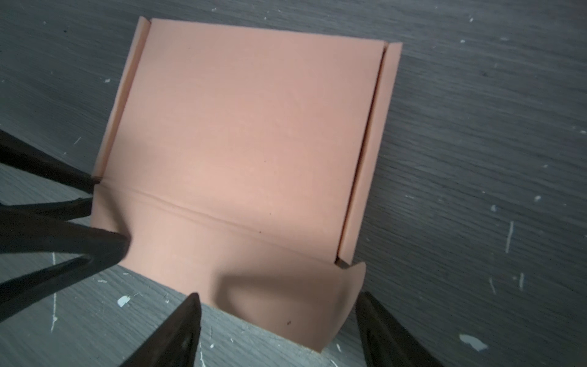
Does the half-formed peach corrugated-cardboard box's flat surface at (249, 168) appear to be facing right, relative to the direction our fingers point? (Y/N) N
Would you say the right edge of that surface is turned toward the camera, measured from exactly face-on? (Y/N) Y
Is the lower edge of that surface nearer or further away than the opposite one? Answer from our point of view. Nearer.
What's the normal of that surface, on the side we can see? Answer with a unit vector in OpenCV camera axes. x=-0.14, y=-0.13, z=-0.98
